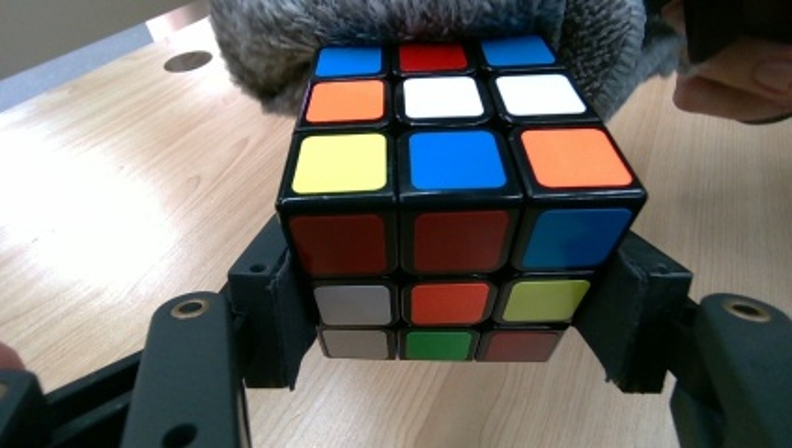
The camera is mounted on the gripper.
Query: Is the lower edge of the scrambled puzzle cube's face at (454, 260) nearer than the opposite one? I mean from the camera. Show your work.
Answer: Normal (right, down, forward): (-0.03, 0.69, -0.72)
Result: no
